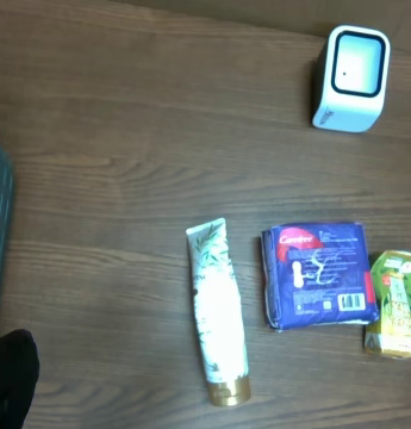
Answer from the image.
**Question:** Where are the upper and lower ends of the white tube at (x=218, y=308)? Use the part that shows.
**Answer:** (x=204, y=220) and (x=233, y=404)

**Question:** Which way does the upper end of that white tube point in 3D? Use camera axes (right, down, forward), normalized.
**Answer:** [-0.15, -0.97, 0.17]

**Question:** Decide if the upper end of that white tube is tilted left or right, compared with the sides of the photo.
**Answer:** Left.

